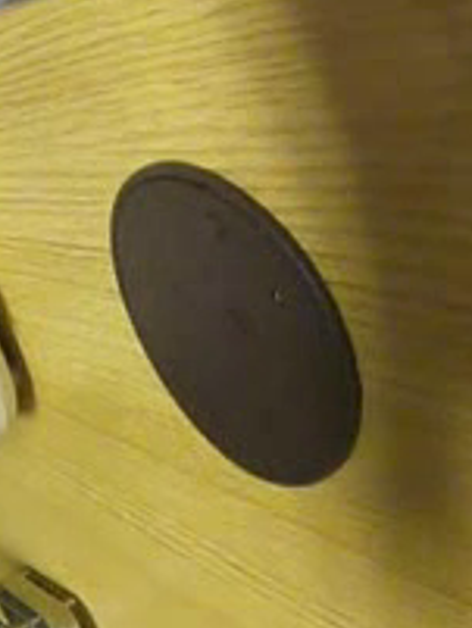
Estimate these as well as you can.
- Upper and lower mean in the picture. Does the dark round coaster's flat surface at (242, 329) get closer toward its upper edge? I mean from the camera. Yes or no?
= yes
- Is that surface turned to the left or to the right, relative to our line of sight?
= left
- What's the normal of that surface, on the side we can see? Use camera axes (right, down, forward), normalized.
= [-0.64, 0.47, -0.61]
